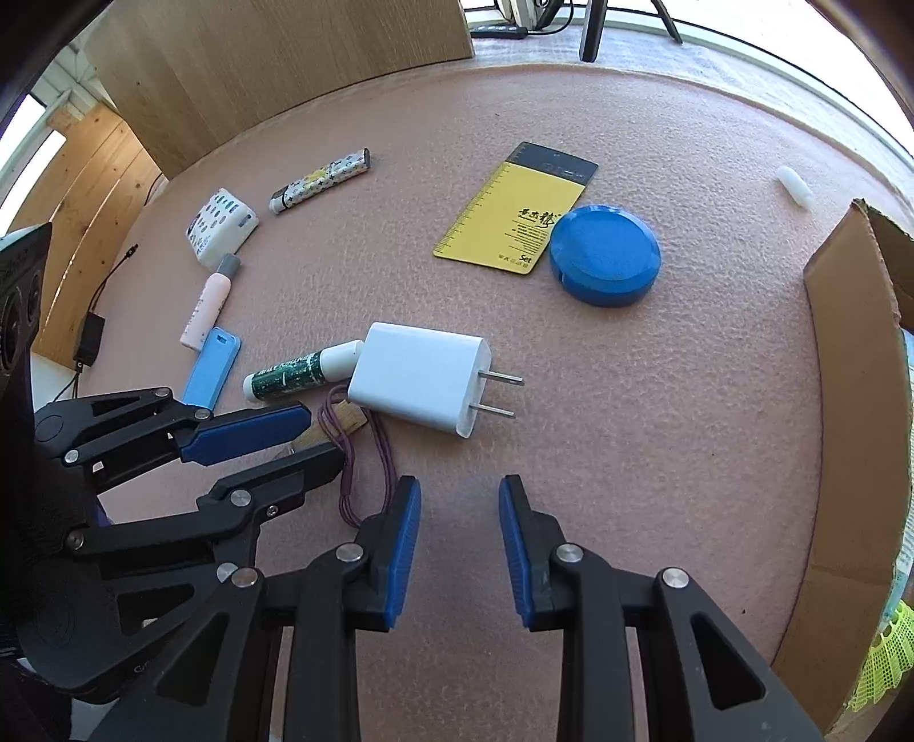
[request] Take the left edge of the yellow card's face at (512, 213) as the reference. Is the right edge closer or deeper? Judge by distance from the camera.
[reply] Closer
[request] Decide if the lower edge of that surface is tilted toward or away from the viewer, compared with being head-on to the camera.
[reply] Toward
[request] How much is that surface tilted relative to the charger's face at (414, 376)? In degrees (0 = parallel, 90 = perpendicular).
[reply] 1°
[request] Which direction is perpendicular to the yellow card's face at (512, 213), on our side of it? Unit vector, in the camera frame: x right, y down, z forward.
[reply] [-0.26, -0.30, -0.92]
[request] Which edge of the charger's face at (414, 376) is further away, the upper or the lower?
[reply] Upper
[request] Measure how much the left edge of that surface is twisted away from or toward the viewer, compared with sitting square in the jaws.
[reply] Away by 15°
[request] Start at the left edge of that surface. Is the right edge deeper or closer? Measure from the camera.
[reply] Closer
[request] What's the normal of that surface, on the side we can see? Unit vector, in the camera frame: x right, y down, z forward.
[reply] [-0.27, -0.29, -0.92]
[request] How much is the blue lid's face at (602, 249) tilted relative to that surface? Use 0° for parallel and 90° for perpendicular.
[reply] 1°
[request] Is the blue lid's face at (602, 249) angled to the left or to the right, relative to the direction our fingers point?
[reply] Left
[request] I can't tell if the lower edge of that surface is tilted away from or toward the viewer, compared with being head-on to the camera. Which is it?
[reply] Toward
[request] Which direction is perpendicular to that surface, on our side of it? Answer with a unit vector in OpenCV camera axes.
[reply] [-0.27, -0.30, -0.91]
